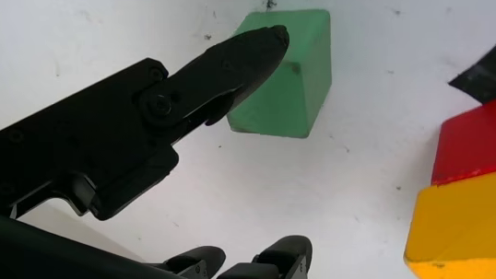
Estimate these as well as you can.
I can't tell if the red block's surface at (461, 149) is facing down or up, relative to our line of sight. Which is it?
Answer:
up
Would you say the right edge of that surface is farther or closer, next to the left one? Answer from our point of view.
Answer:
closer
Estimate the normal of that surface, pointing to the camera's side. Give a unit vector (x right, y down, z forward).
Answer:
x=-0.69, y=-0.67, z=-0.27
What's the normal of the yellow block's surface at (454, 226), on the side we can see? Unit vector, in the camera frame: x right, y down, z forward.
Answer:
x=-0.67, y=-0.68, z=-0.29
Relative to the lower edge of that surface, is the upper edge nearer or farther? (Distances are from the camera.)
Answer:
farther
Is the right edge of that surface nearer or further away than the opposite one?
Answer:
nearer
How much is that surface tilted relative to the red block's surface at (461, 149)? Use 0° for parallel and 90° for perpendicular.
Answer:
2 degrees
